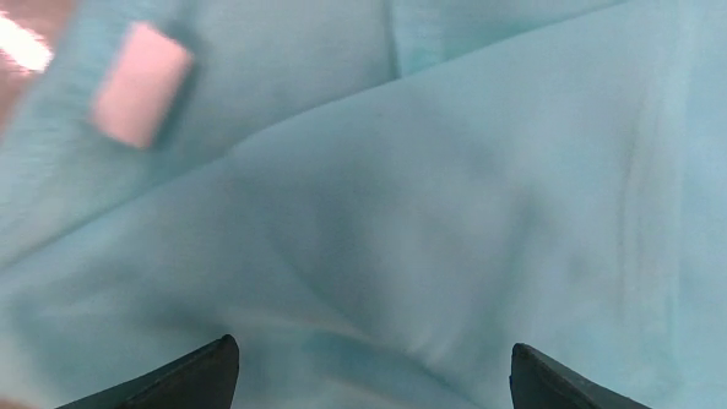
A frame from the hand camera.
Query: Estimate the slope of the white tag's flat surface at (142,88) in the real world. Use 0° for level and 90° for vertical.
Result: 0°
